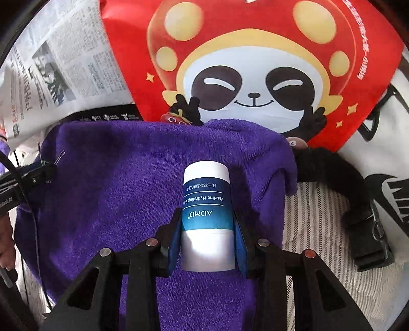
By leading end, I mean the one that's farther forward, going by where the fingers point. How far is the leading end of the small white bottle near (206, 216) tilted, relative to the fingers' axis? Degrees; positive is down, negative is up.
-45
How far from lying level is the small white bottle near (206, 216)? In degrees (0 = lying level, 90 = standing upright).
5 deg.
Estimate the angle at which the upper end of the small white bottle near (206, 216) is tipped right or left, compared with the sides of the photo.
2 deg left.
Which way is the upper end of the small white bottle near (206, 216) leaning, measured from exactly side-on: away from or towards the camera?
Away from the camera.
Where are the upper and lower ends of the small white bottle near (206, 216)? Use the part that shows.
(205, 160) and (208, 271)
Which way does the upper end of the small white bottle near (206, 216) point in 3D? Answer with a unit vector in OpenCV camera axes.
x=-0.02, y=-0.84, z=0.55
